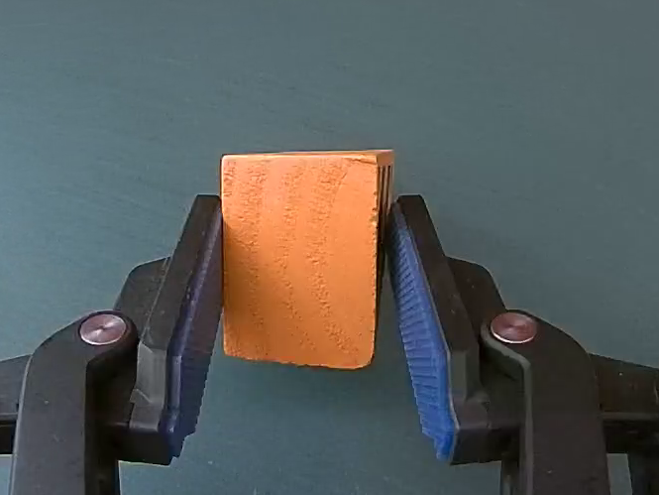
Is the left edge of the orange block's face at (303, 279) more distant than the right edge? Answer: yes
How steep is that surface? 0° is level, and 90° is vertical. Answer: 45°
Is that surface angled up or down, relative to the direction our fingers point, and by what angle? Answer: up by 16°
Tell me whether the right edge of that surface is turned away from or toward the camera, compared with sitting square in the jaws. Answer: toward
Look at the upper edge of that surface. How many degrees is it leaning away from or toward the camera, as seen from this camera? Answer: toward by 20°
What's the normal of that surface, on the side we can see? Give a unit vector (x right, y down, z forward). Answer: [-0.23, 0.29, -0.93]
